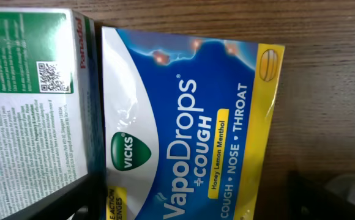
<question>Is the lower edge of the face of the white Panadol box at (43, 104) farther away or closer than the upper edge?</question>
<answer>farther away</answer>
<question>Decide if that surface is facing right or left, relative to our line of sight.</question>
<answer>left</answer>
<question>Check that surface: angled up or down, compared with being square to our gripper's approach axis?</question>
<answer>up</answer>
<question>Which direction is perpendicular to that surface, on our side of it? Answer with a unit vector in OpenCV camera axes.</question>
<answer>(-0.07, 0.20, -0.98)</answer>
